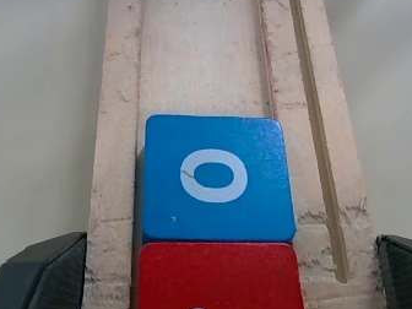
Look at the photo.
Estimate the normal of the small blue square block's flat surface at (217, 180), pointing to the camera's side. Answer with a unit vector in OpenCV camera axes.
[0.07, -0.65, -0.76]

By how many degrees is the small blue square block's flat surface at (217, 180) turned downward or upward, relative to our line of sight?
37° upward

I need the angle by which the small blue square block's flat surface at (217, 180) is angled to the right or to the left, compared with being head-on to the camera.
6° to the right

